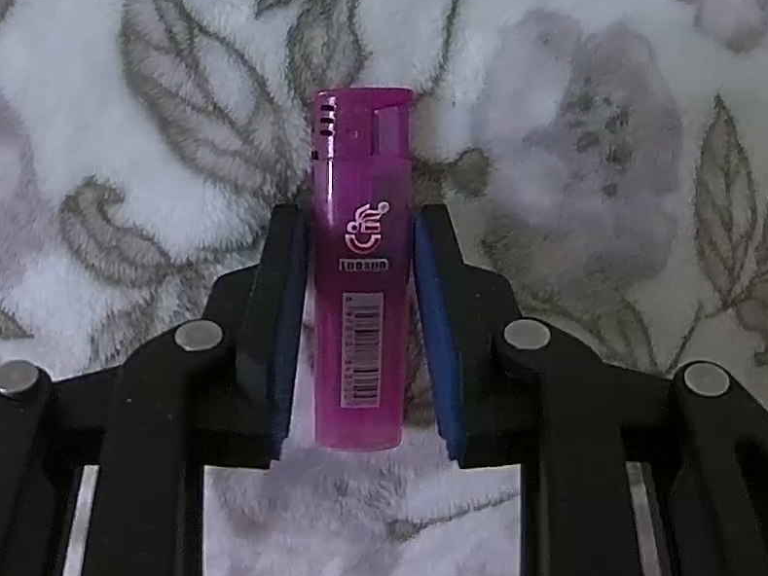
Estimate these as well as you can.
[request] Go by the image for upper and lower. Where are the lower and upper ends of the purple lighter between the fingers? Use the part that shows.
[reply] (362, 450) and (358, 87)
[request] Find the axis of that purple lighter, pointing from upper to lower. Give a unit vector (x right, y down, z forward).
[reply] [0.01, 0.96, 0.27]
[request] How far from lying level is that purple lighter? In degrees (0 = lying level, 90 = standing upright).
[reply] 2°.
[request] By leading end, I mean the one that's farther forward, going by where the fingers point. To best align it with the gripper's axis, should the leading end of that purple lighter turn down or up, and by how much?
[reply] Turn it down by 69°.
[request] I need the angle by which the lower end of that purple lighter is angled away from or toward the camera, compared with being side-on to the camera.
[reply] Away from the camera by 15°.
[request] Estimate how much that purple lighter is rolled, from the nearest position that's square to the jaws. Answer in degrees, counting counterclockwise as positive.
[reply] 1
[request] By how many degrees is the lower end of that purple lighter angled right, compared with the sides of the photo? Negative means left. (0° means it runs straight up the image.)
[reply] 1
